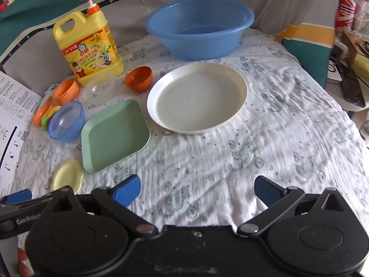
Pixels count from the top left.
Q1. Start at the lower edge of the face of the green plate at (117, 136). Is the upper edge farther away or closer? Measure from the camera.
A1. Farther away

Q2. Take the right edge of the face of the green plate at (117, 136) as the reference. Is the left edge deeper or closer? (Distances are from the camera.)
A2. Deeper

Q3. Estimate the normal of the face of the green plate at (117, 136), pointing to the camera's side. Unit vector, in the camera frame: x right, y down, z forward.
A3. x=-0.20, y=-0.54, z=-0.82

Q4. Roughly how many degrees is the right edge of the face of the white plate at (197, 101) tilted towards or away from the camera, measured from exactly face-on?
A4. Towards the camera by 13 degrees

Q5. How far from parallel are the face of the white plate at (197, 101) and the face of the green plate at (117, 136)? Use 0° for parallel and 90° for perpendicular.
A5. 1 degree

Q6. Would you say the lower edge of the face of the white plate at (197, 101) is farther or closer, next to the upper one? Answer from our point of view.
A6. Closer

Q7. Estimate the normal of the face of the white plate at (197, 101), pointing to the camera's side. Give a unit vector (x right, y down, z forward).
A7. x=-0.22, y=-0.54, z=-0.81

